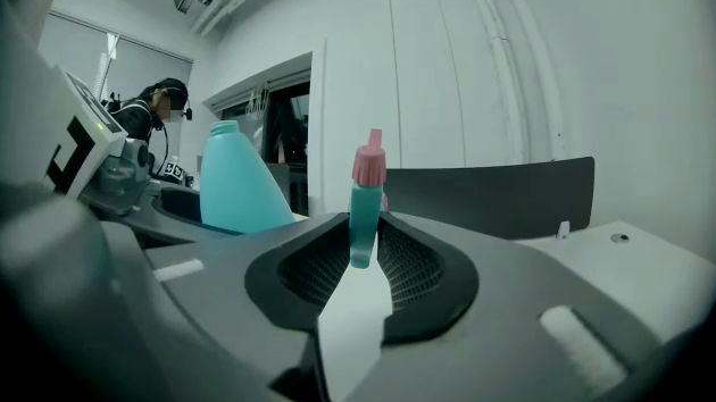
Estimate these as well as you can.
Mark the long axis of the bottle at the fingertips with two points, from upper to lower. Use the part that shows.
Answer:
(378, 129) and (355, 267)
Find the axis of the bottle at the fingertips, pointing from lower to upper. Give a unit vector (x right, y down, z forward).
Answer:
[0.10, -0.77, -0.62]
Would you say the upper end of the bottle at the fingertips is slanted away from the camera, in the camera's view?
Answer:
no
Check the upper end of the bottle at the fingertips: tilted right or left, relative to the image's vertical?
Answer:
right
